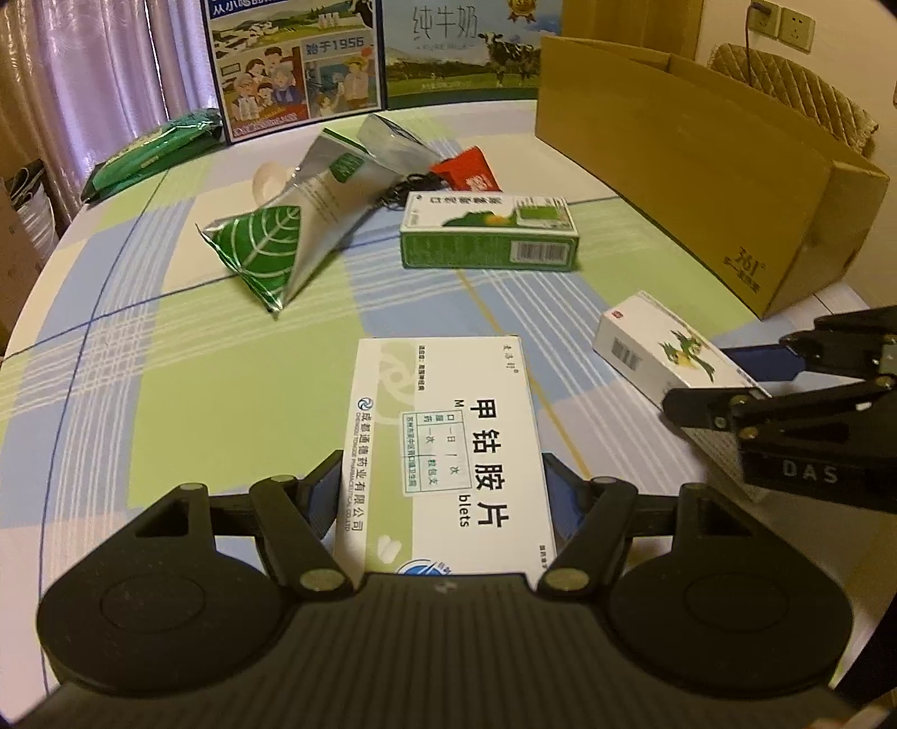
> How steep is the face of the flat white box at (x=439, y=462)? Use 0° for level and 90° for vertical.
1 degree
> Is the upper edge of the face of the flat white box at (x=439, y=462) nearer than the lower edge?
No
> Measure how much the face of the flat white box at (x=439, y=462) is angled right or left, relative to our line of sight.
0 degrees
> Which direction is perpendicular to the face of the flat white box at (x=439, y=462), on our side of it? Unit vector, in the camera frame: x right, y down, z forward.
x=0.01, y=-0.64, z=-0.76
